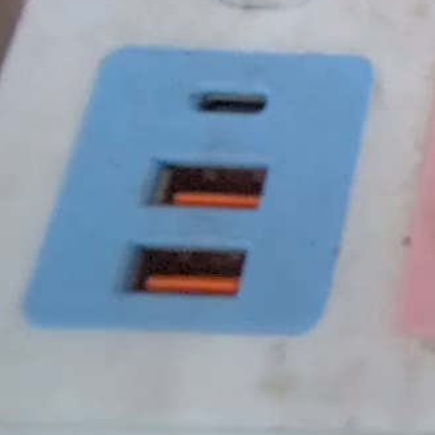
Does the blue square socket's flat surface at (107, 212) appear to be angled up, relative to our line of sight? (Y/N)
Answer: Y
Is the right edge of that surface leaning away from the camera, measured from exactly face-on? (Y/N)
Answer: N
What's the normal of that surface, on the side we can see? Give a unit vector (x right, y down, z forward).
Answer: x=-0.48, y=-0.33, z=-0.81
